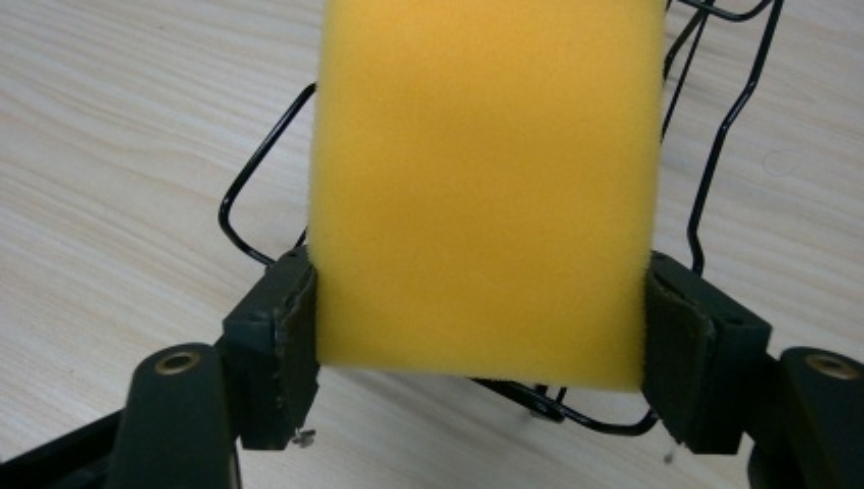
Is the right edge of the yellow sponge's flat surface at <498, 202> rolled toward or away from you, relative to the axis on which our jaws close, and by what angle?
3 deg toward me
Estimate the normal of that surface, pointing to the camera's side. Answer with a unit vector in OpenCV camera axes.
[-0.05, 0.06, -1.00]
